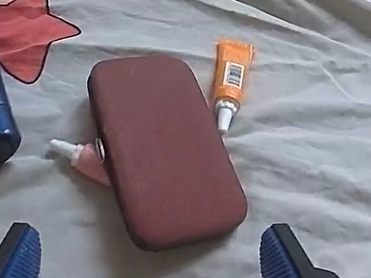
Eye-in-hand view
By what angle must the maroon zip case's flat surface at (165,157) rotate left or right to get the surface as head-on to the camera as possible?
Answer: turn it left by 16°
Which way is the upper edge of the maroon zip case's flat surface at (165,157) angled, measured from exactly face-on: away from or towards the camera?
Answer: away
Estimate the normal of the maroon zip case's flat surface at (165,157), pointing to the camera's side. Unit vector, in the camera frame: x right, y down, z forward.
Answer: (0.29, -0.49, -0.82)
